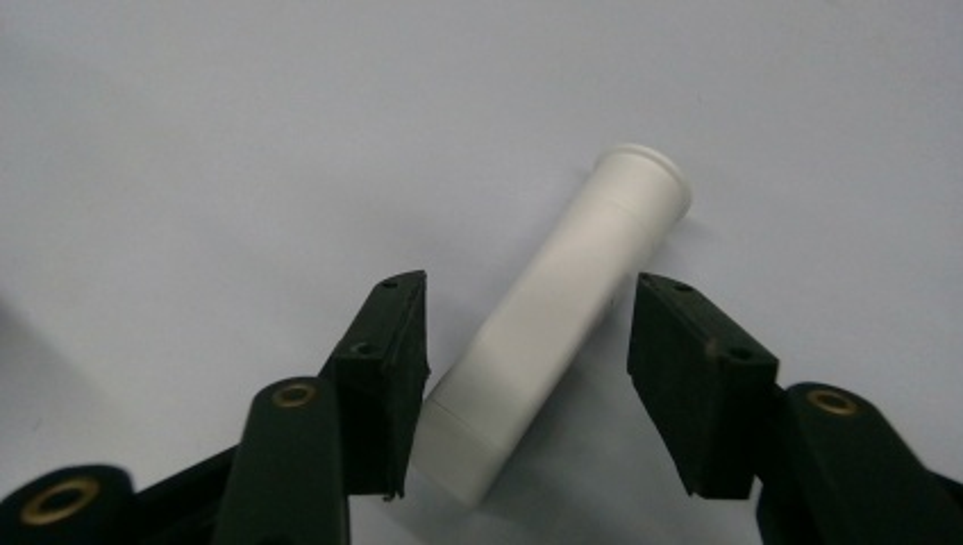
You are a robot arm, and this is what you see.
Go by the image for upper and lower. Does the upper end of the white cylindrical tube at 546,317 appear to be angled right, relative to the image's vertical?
Yes.
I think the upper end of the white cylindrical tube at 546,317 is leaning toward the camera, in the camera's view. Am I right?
No.
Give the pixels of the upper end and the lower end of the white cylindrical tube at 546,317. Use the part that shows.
662,154 and 430,479
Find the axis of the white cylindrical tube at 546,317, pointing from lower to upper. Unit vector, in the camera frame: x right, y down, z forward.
(0.59, -0.74, 0.33)
